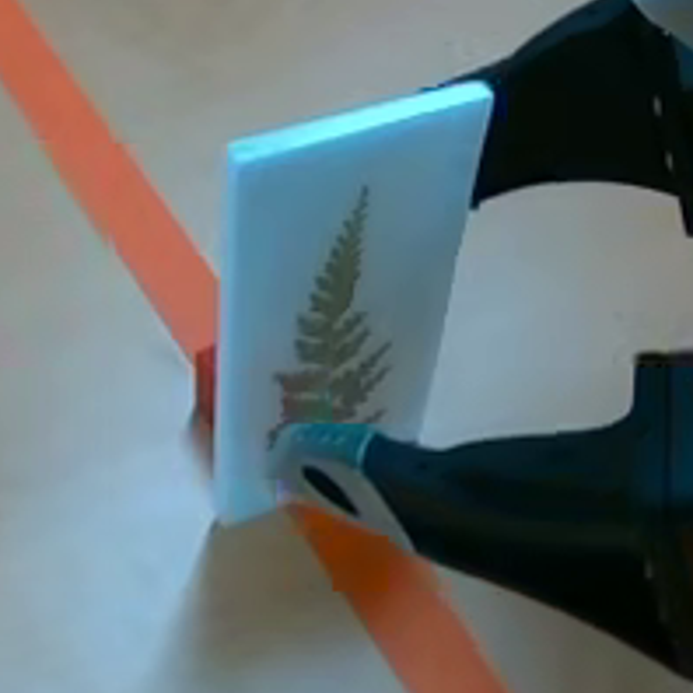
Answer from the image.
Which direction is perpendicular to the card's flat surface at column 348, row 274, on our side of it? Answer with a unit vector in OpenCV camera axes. (0.42, 0.70, -0.58)
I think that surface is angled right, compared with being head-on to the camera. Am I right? yes
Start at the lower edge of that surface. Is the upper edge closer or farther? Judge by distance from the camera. closer
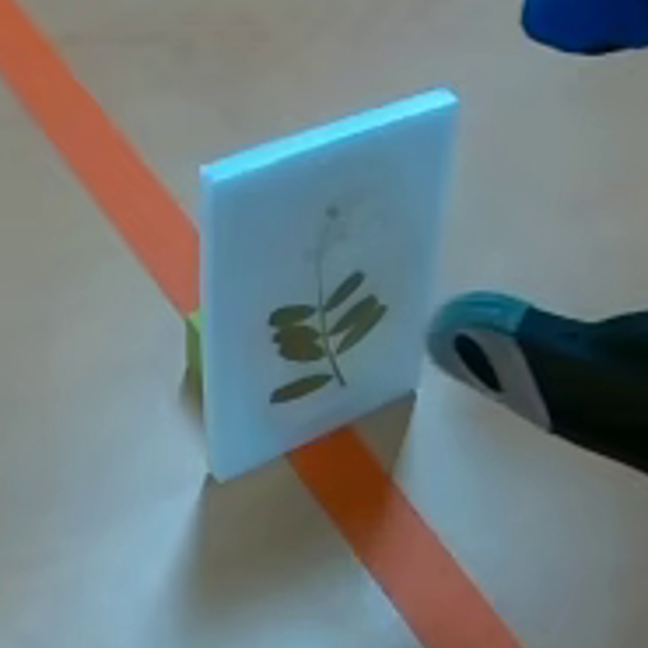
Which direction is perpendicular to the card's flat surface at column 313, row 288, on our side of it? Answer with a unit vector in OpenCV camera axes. (0.52, 0.63, -0.58)
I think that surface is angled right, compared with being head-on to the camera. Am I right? yes
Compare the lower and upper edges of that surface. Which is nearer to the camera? upper
